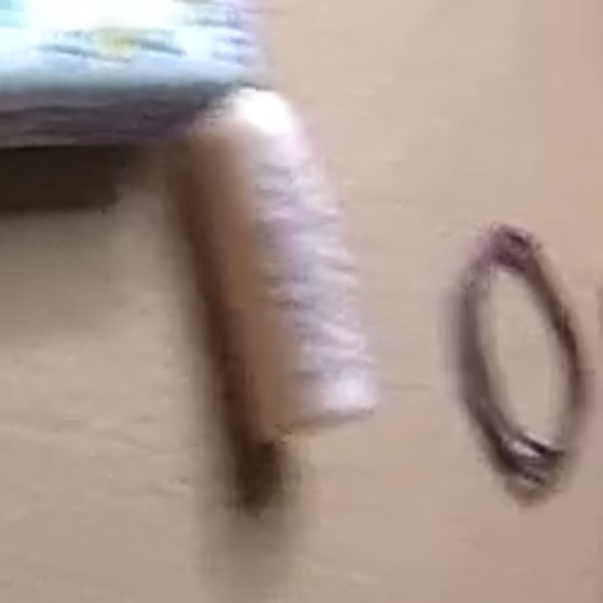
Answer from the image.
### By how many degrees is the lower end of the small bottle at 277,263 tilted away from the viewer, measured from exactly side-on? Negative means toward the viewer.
-7

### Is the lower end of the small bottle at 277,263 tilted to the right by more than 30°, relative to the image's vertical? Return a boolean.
False

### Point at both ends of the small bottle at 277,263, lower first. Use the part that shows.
315,433 and 231,95

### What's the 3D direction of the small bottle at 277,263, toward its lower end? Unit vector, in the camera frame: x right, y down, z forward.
[0.28, 0.95, -0.09]

